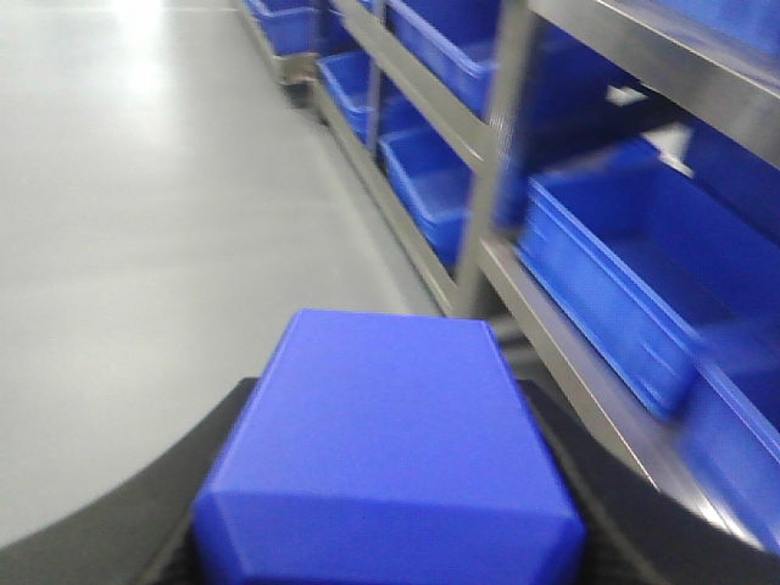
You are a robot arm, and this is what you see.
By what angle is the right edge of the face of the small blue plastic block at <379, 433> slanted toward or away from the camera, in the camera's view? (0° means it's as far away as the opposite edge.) away by 6 degrees
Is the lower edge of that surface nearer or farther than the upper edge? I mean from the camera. nearer
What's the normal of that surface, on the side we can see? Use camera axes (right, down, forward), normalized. (0.07, -0.93, -0.37)
